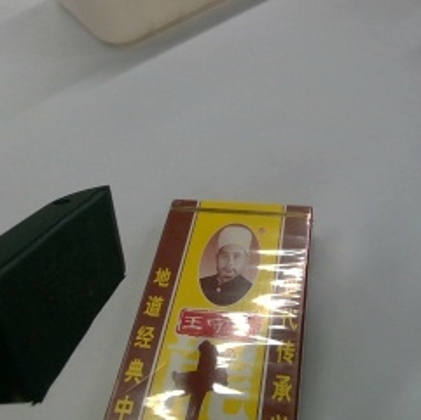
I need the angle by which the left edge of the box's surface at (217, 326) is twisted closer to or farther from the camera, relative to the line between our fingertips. farther from the camera by 3 degrees
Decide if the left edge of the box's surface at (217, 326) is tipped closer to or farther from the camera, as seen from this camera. farther from the camera
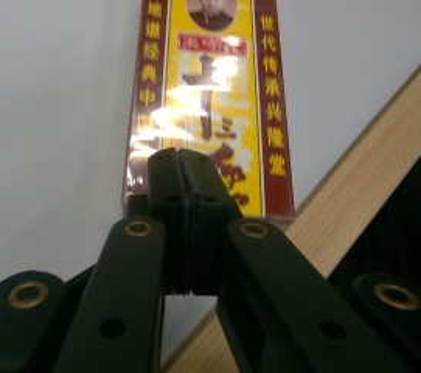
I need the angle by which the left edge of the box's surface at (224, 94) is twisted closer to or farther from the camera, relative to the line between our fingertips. closer to the camera by 5 degrees
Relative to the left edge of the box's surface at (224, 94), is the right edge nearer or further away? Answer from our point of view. further away
